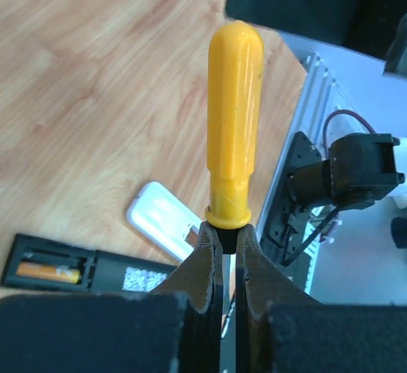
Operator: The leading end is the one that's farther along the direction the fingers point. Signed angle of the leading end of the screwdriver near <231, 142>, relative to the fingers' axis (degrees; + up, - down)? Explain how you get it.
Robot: Ends: upper <237, 21>; lower <226, 253>
Axis, lower to upper (right, down, forward): [0.01, -0.89, -0.45]
Fingers: [0.06, -0.77, 0.63]
Result: 66
